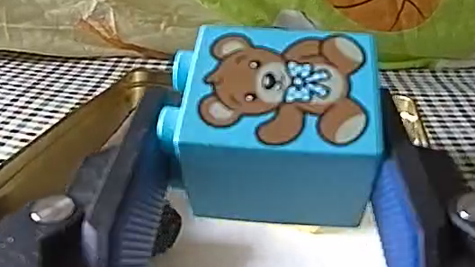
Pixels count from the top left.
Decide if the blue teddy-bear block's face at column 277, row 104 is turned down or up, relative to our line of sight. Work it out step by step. Normal (right, down, forward): x=-0.03, y=-0.51, z=-0.86
Result: Up.
